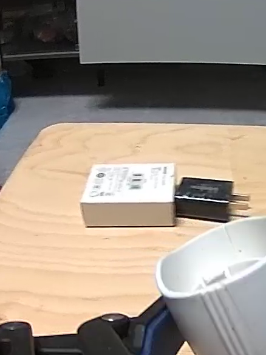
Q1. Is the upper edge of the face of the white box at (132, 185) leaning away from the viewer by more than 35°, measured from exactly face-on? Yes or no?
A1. yes

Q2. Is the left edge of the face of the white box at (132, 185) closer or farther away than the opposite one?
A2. farther away

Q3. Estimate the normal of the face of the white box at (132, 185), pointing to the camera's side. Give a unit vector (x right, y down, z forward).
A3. x=-0.09, y=-0.83, z=-0.55

